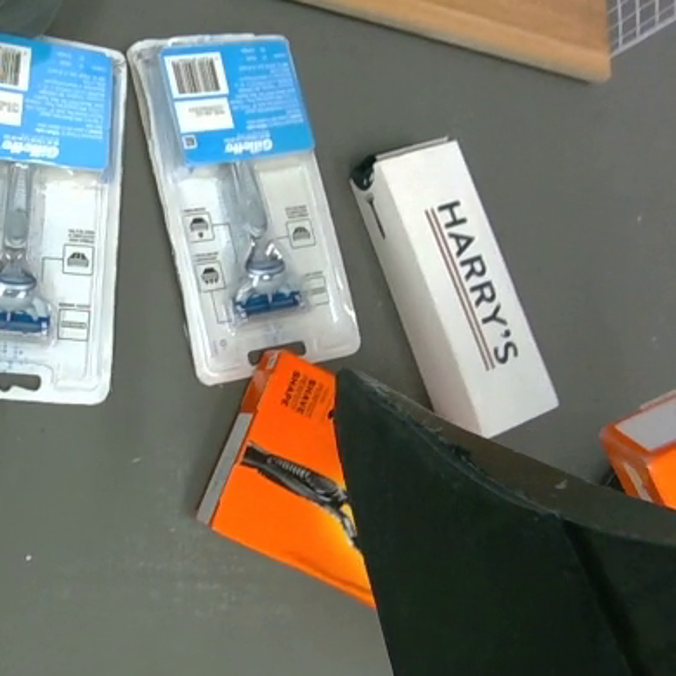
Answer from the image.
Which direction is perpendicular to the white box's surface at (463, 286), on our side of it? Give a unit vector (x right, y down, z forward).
[0.49, -0.12, -0.87]
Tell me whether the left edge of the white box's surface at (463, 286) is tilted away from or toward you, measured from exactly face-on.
toward me
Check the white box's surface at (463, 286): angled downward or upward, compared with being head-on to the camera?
upward
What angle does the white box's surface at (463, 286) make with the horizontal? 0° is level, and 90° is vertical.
2°
